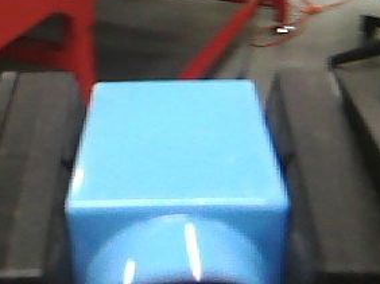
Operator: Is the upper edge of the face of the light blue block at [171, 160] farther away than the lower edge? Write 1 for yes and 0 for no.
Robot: 1
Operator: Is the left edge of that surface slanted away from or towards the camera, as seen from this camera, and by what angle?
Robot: towards by 1°
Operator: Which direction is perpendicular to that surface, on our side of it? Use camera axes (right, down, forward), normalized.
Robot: [0.02, -0.80, -0.59]
